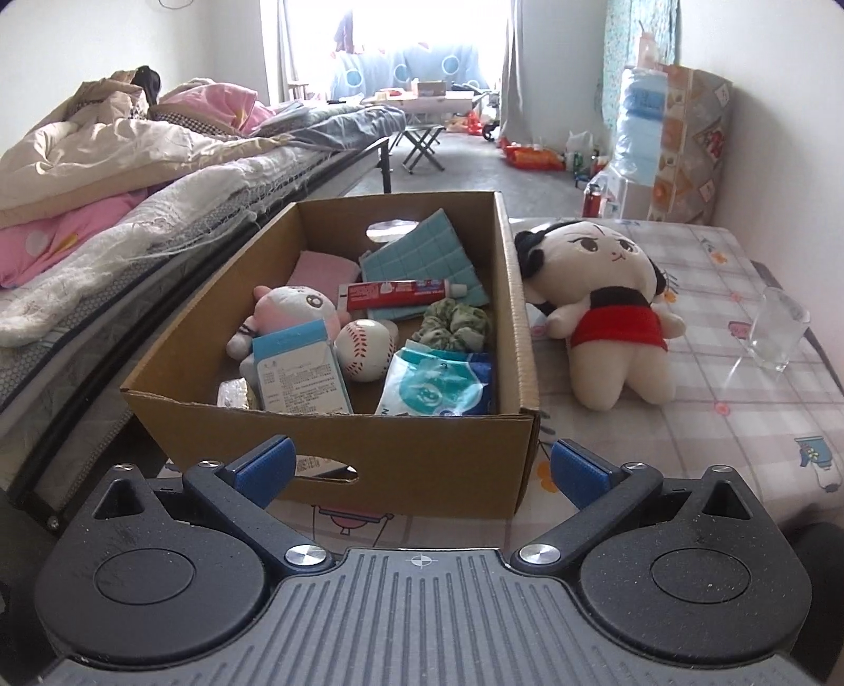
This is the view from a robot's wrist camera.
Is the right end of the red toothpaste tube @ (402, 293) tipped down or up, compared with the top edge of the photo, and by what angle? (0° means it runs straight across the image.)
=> 5° up
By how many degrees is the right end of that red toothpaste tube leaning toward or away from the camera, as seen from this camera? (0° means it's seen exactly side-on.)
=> 5° toward
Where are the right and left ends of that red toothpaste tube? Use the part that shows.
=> (467, 288) and (337, 299)
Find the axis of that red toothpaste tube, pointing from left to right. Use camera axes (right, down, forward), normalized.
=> [1.00, -0.07, -0.05]
